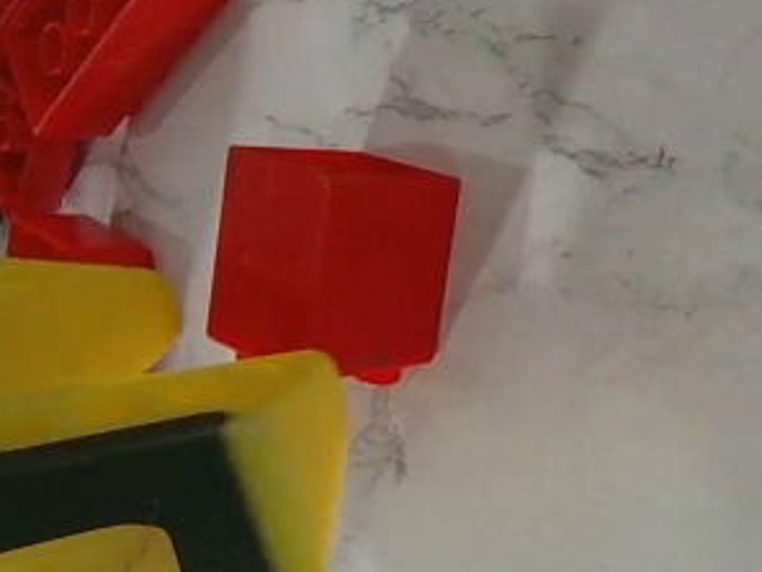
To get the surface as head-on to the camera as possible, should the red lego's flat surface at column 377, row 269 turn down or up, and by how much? turn it up by 18 degrees
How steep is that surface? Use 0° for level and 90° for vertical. 88 degrees
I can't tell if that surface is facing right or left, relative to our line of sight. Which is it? right
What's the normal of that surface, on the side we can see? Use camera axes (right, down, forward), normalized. x=0.62, y=0.26, z=-0.74
